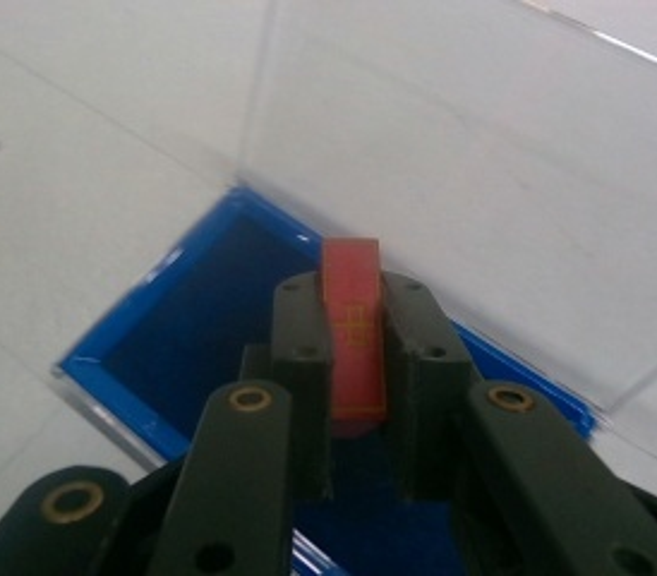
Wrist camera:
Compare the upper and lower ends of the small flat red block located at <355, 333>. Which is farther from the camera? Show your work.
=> Ends: upper <349, 237>; lower <361, 432>
Axis, lower to upper (right, down, forward): x=-0.03, y=-0.89, z=0.45
Result: the upper end
